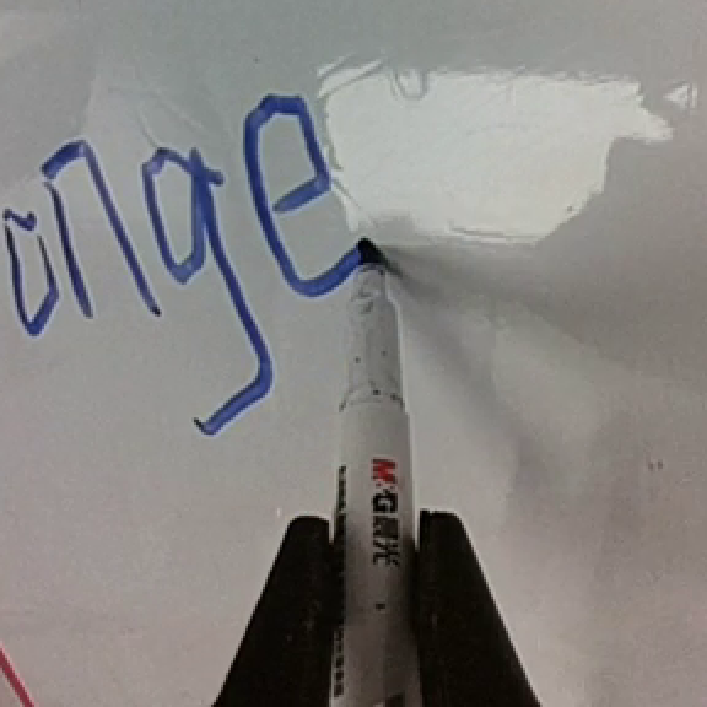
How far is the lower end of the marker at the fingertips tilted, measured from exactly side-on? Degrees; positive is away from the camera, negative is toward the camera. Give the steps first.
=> Ends: lower <377, 706>; upper <372, 241>
Axis, upper to lower (right, down, forward): x=-0.02, y=0.58, z=-0.82
Result: -51
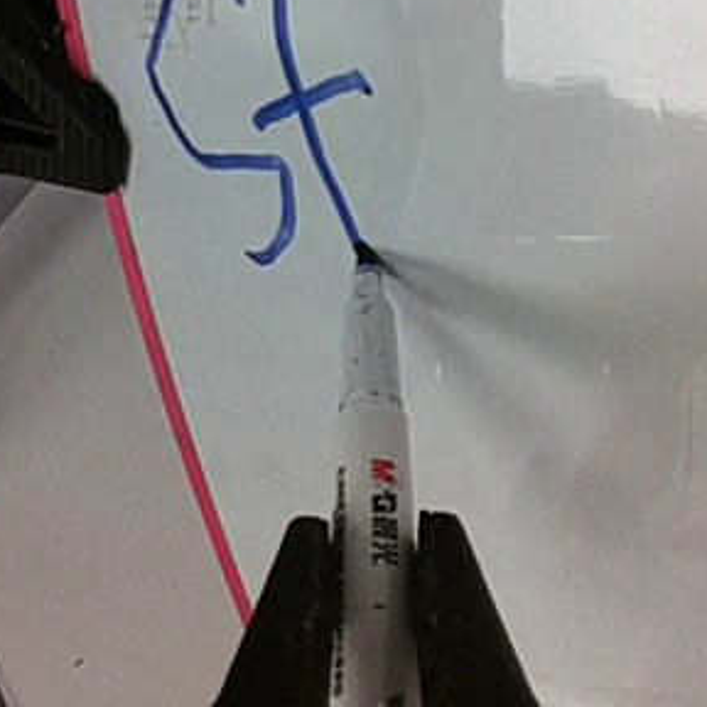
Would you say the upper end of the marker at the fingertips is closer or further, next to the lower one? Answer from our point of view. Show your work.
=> Ends: upper <370, 241>; lower <375, 706>
Axis, lower to upper (right, down, forward): x=0.01, y=-0.69, z=0.73
Result: Further.
